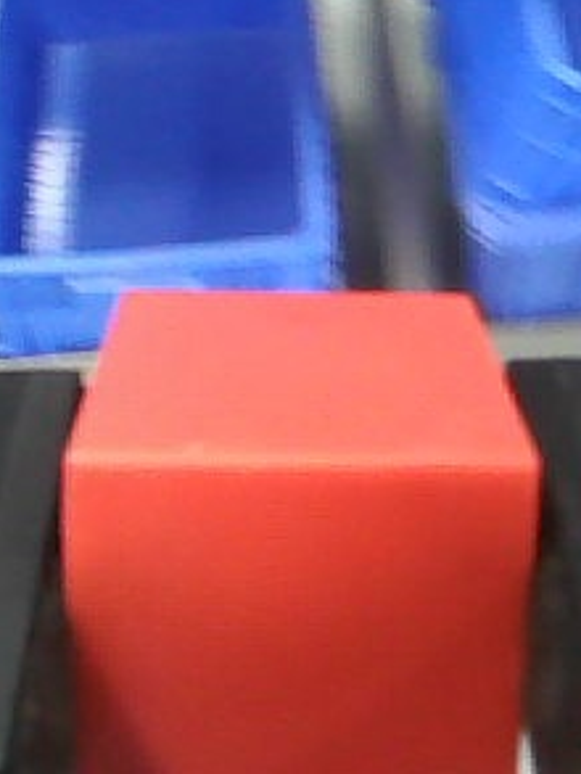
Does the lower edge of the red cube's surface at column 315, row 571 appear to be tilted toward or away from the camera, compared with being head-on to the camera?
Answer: Away from the camera.
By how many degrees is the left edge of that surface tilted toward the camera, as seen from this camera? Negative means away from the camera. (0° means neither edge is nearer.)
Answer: 5
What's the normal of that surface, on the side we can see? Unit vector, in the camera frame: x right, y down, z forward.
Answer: (0.04, 0.57, -0.82)
